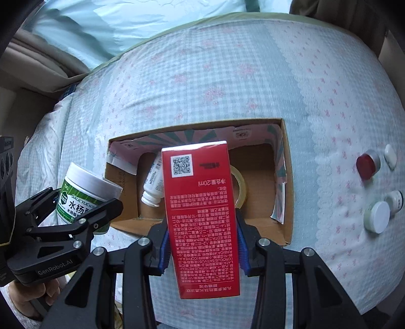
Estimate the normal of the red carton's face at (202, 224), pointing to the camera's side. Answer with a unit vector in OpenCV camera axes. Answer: x=-0.06, y=-0.20, z=-0.98
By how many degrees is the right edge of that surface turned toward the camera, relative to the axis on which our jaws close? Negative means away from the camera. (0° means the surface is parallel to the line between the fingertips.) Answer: 3
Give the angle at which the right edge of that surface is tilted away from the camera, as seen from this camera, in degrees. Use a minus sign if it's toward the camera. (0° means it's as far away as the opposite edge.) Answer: -3
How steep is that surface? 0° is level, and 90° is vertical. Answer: 14 degrees.
